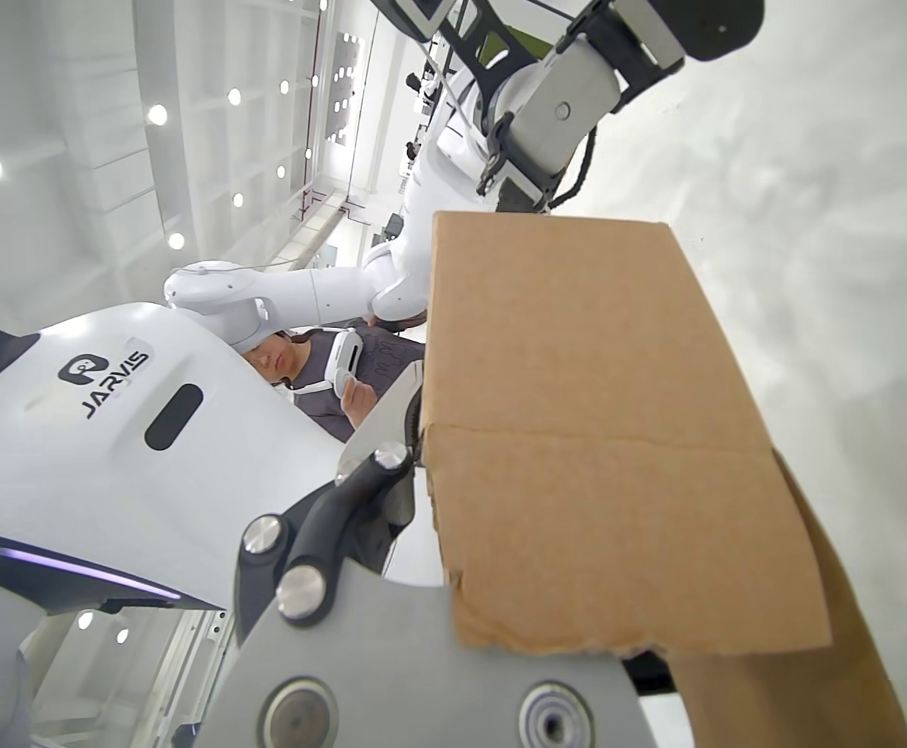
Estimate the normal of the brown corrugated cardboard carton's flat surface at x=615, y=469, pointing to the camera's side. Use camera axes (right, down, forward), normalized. (0.04, -0.53, -0.85)
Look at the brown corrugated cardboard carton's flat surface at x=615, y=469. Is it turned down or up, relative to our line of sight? Up.
